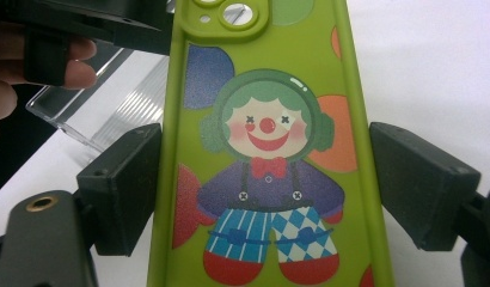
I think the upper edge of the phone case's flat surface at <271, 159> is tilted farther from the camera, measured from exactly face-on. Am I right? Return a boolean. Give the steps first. Normal (right, down, forward): (-0.03, -0.25, -0.97)
Result: true
